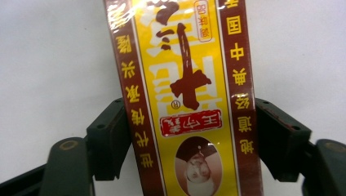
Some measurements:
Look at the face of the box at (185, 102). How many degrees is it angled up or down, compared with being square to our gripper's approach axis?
7 degrees up
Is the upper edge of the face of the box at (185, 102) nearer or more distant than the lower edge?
nearer
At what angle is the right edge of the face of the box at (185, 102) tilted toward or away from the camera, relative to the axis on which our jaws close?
3 degrees toward
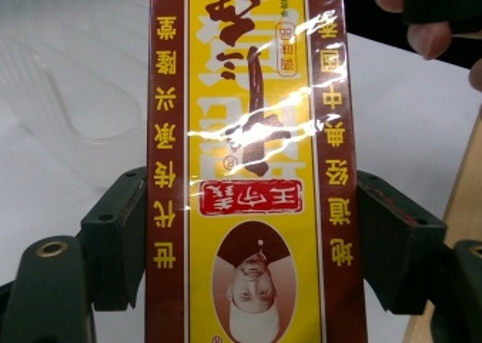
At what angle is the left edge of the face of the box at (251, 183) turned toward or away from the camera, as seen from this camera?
5 degrees toward
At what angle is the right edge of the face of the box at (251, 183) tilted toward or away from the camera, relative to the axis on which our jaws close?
1 degree toward
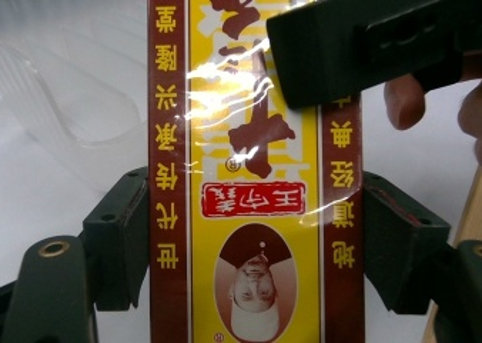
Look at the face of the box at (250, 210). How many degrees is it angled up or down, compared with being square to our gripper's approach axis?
17 degrees up
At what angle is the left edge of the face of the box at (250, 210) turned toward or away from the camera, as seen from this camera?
4 degrees toward
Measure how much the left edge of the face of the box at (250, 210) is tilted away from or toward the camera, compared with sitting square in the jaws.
1 degree away
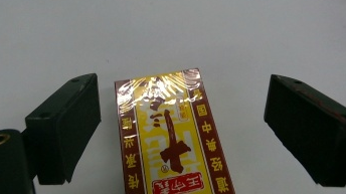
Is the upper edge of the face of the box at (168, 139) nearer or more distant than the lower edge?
more distant
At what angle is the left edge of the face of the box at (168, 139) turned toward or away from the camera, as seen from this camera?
1 degree toward
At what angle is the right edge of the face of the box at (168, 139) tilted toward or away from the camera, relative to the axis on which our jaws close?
1 degree toward
